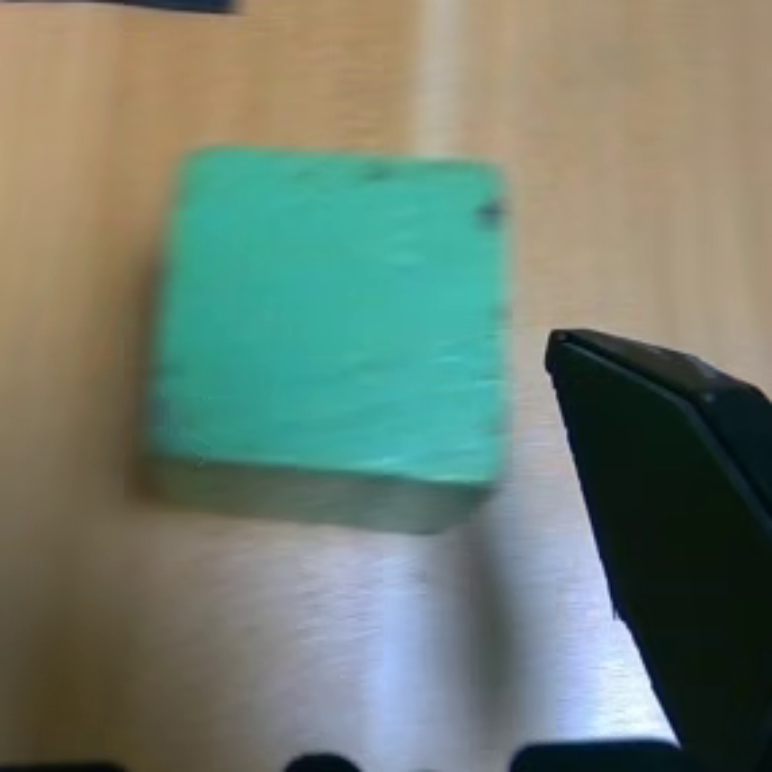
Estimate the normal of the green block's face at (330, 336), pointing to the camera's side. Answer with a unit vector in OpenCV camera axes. [0.14, -0.25, -0.96]
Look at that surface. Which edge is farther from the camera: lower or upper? The upper edge.
